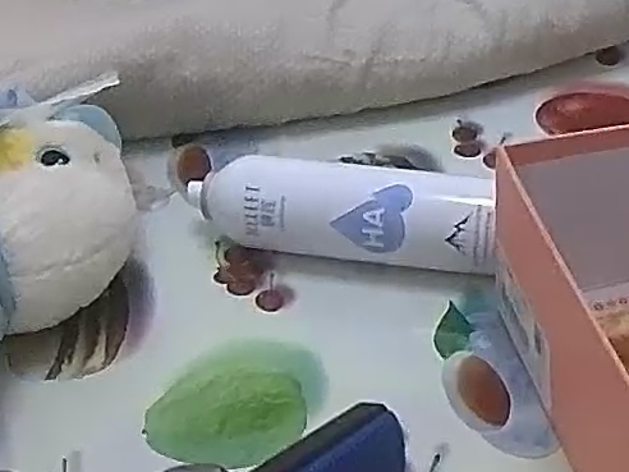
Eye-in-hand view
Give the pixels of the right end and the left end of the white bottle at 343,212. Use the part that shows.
499,233 and 189,191
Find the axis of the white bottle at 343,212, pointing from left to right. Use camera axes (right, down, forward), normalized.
x=0.95, y=0.13, z=-0.29
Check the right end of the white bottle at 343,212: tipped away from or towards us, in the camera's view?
Towards us.
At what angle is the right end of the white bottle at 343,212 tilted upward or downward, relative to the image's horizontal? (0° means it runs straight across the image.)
Downward by 8°.
